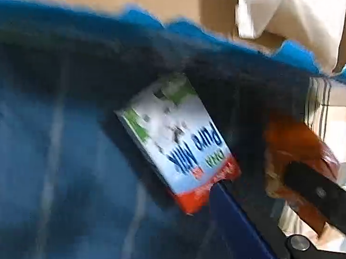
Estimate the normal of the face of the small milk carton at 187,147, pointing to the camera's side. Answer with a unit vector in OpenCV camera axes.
x=0.32, y=0.13, z=-0.94
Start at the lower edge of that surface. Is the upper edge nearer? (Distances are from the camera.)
Yes
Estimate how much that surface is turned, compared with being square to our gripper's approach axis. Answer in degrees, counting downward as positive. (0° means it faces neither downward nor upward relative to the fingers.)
-14
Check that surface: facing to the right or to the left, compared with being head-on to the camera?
Right
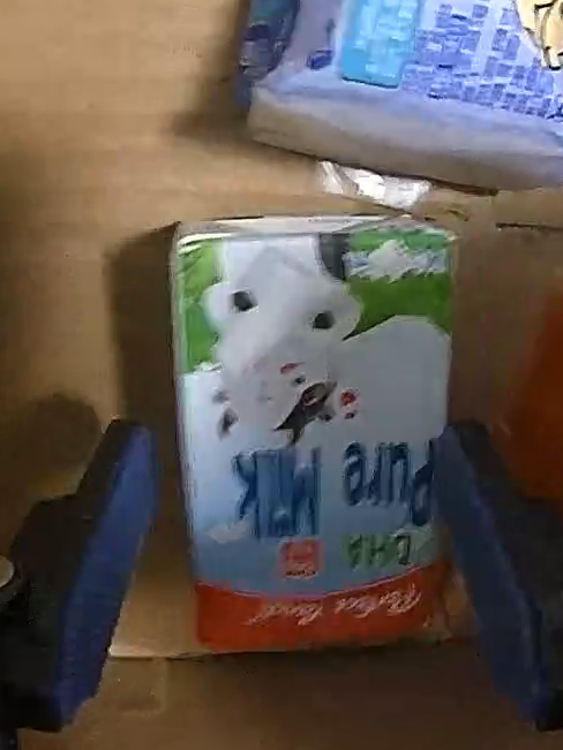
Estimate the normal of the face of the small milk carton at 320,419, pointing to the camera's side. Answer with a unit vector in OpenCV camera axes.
x=0.12, y=0.37, z=-0.92
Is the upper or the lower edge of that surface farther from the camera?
Lower
